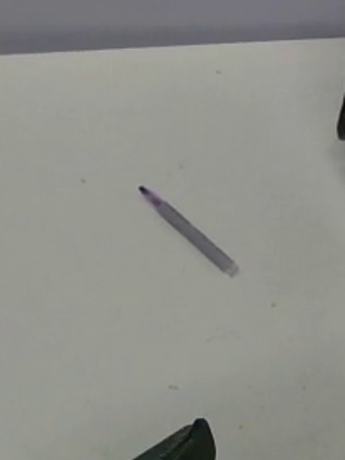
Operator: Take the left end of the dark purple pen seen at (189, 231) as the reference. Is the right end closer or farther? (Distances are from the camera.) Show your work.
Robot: Ends: right (236, 273); left (139, 186)
Axis, left to right (right, down, forward): (0.67, 0.61, -0.42)
Result: closer
